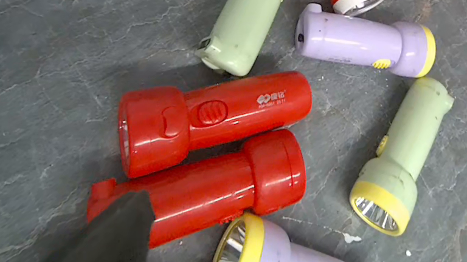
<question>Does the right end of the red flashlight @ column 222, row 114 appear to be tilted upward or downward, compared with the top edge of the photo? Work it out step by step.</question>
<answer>Ends: right column 311, row 90; left column 119, row 142
Result: up</answer>
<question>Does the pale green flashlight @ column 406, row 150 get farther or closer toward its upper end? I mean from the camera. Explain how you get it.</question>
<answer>Ends: upper column 436, row 80; lower column 372, row 226
Axis, lower to upper (right, down, forward): (0.62, -0.70, 0.36)
Result: farther</answer>
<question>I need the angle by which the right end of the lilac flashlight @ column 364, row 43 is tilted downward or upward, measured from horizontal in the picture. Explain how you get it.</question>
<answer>Ends: right column 434, row 56; left column 295, row 30
Result: 10 degrees down</answer>
